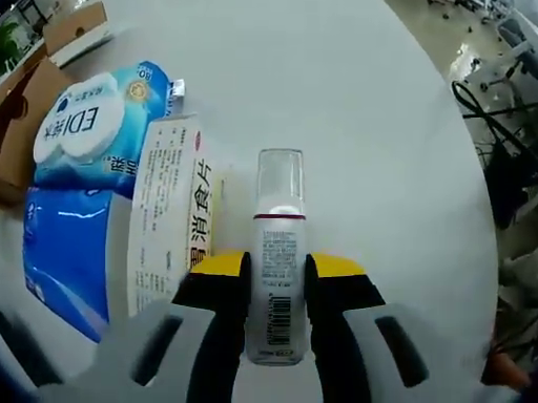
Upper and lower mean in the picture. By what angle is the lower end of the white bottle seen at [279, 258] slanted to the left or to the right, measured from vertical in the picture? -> 1° to the left
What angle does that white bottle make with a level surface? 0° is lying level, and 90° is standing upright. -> 6°
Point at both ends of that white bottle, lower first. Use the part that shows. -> [275, 365] and [280, 148]
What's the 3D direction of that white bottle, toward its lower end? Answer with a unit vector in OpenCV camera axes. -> (-0.03, 0.95, -0.31)
